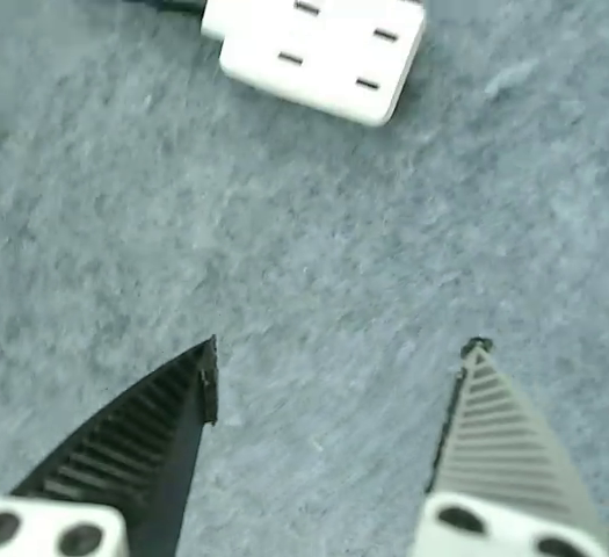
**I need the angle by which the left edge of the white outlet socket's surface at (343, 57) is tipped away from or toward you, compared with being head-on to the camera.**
8° toward

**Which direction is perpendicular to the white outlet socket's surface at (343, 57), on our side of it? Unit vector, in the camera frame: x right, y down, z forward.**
(0.07, 0.33, -0.94)

